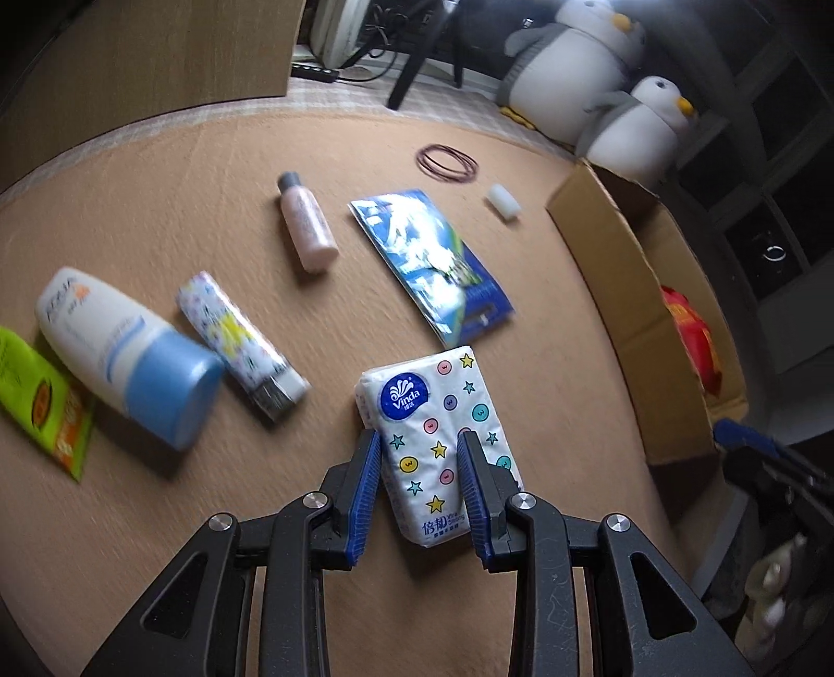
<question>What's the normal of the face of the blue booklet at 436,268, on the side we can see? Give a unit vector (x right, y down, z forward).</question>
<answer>(0.29, -0.41, -0.86)</answer>
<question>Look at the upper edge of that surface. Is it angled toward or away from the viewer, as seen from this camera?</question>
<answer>away</answer>
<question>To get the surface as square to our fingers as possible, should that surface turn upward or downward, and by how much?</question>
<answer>turn it 38 deg down</answer>
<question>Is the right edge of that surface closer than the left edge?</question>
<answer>no</answer>
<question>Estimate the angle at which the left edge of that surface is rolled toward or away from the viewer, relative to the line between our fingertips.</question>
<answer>17 deg toward</answer>
